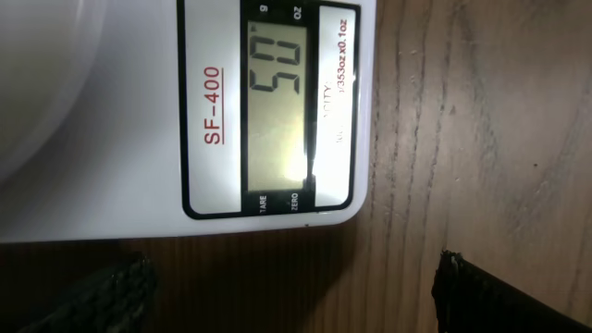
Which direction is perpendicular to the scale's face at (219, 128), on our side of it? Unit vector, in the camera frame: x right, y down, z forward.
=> x=0.27, y=0.13, z=-0.95
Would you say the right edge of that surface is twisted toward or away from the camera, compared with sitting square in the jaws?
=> Away.
